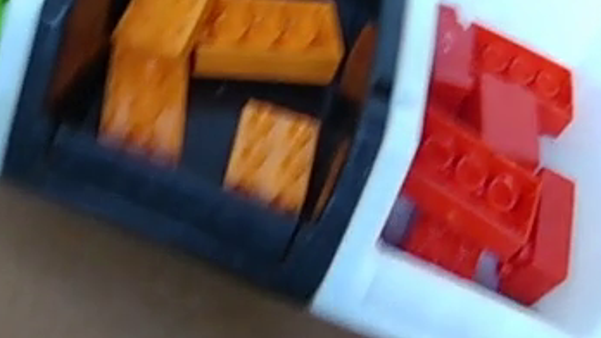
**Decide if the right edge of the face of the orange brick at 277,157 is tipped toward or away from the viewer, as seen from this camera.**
away

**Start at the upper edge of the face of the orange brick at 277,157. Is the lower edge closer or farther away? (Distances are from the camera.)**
closer

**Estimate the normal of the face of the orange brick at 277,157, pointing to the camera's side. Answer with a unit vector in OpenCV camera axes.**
[0.23, -0.47, -0.85]

